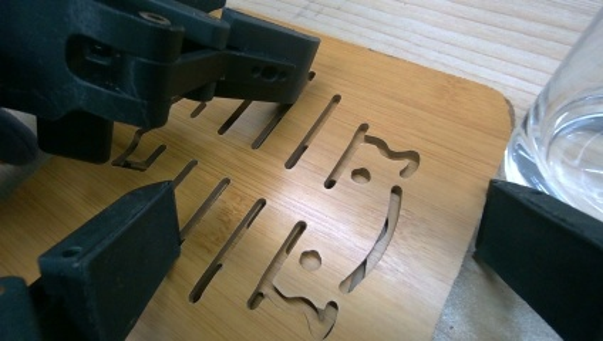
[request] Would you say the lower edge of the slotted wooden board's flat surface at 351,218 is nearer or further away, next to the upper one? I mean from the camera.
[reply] nearer
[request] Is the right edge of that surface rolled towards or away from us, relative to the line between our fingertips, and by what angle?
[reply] towards by 8°
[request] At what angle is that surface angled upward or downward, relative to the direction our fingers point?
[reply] up by 44°
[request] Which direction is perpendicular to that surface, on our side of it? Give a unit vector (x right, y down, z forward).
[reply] [-0.13, -0.44, -0.89]
